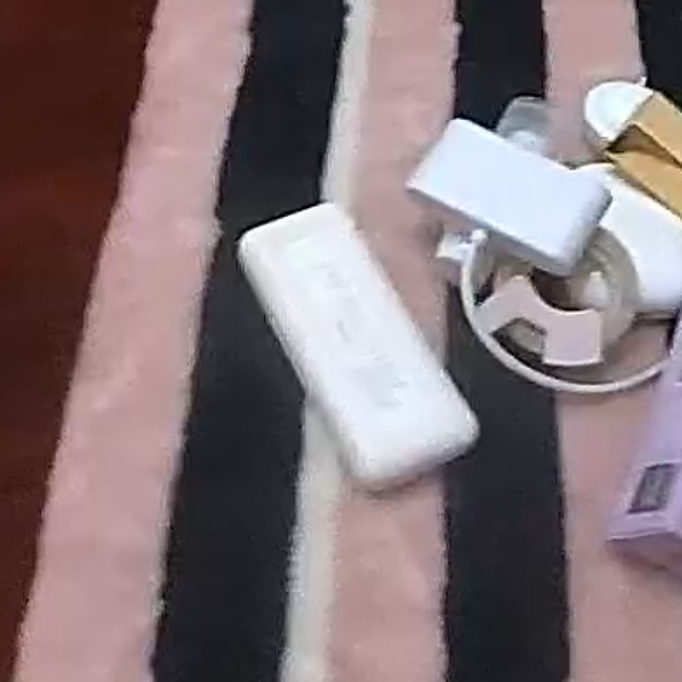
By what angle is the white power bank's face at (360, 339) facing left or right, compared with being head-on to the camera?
3° right
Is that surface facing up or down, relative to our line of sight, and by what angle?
21° up
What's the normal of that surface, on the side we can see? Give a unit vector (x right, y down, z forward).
(0.04, -0.36, -0.93)
